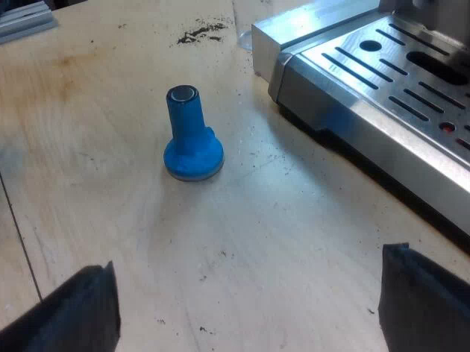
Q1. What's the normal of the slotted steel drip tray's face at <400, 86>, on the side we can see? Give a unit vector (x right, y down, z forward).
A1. (-0.08, -0.68, -0.73)

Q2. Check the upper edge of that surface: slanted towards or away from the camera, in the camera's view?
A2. Away.

